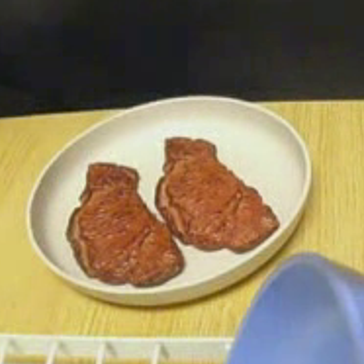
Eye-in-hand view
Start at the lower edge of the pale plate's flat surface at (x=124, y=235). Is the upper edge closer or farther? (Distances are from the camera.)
Farther.
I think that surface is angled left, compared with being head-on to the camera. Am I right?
Yes.
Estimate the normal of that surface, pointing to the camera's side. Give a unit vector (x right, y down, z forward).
[-0.20, -0.72, -0.67]
